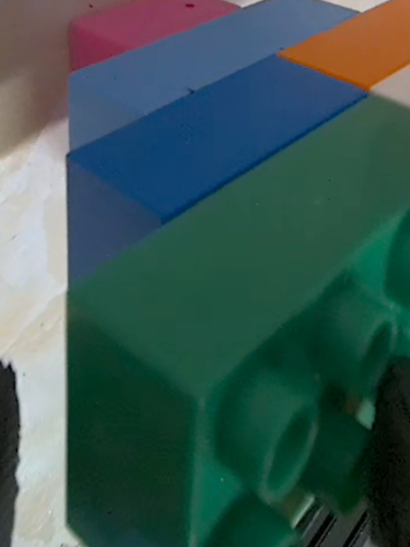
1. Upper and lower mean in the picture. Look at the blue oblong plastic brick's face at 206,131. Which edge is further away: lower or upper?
The upper edge.
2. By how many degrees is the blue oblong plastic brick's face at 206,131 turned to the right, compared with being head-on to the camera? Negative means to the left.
2
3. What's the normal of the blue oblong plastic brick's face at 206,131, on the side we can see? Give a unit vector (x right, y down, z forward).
(0.02, -0.79, -0.61)
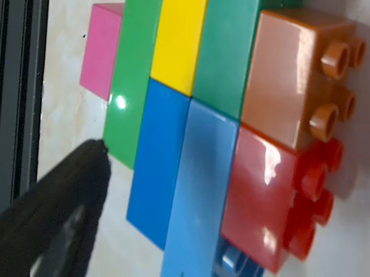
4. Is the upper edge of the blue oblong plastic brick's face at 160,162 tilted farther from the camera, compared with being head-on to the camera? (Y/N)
N
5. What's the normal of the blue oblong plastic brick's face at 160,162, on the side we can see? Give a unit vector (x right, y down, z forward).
(-0.66, 0.30, -0.69)
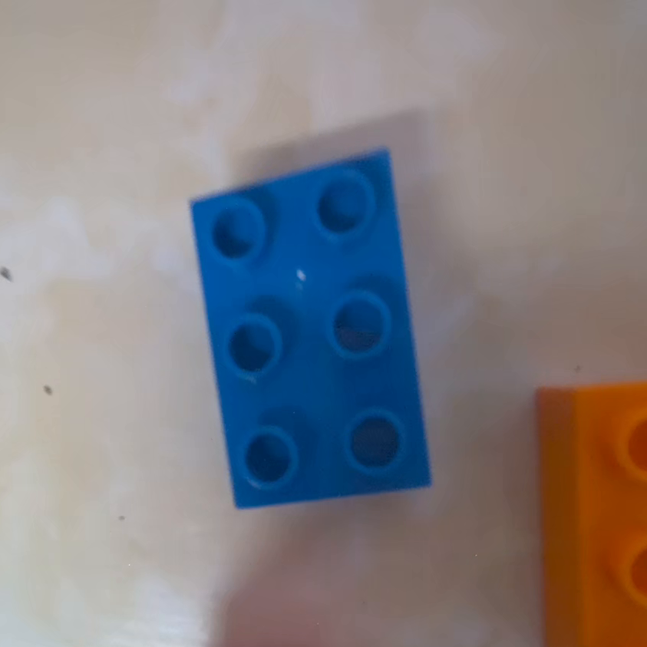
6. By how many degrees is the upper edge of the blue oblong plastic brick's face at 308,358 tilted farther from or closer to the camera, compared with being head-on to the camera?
5 deg farther from the camera.
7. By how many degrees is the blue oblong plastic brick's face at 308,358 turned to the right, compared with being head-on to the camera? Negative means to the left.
-8
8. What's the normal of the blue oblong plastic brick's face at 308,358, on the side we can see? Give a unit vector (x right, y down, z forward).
(-0.11, -0.14, -0.98)
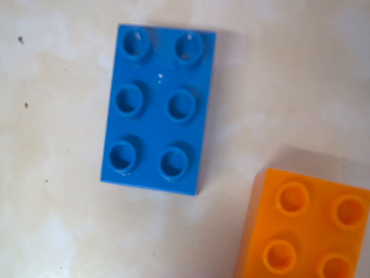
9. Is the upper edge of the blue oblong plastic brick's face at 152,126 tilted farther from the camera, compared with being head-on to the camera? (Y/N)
Y
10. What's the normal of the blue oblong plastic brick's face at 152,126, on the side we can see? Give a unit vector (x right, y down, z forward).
(-0.07, -0.26, -0.96)
